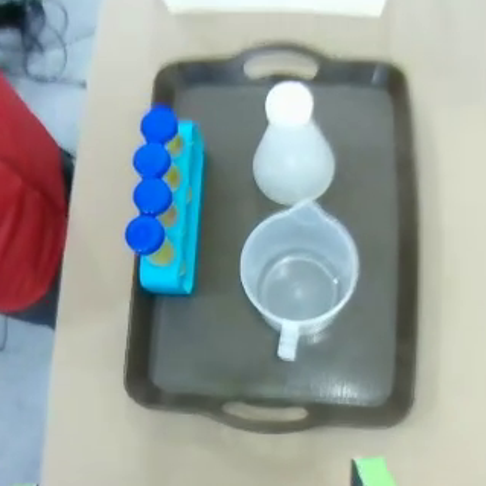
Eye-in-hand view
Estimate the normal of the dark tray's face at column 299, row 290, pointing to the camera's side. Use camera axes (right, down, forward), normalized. x=-0.11, y=-0.27, z=-0.96
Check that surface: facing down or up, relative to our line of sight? Up.
